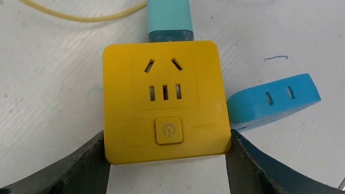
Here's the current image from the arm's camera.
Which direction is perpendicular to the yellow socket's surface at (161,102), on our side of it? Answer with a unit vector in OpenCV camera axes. (0.07, -0.30, -0.95)
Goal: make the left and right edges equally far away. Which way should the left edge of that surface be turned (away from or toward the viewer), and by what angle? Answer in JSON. {"turn": "away", "degrees": 2}
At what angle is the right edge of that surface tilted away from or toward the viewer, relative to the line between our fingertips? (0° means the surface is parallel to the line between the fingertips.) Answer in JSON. {"direction": "away", "degrees": 6}
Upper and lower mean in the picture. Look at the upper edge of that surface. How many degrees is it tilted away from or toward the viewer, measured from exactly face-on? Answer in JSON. {"direction": "away", "degrees": 16}
